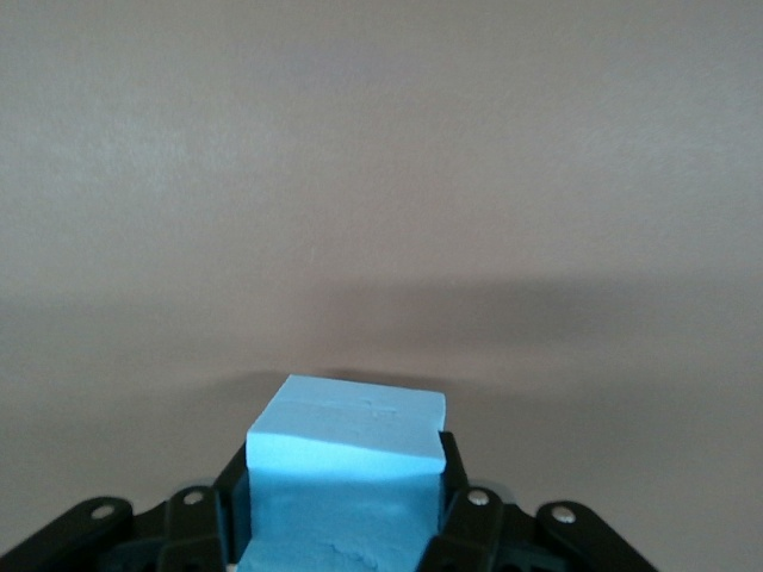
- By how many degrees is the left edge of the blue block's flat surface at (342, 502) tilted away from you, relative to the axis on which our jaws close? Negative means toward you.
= 3
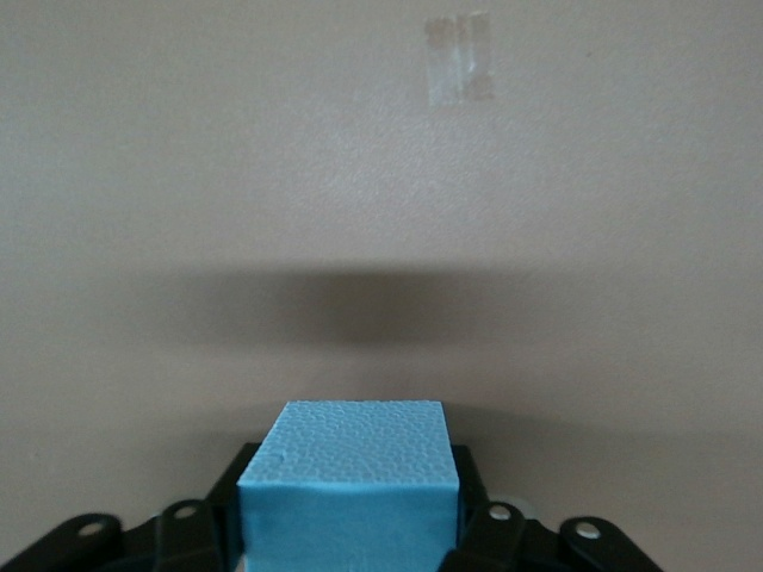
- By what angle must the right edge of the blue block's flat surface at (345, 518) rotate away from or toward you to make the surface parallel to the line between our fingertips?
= Turn it 1 deg toward me.
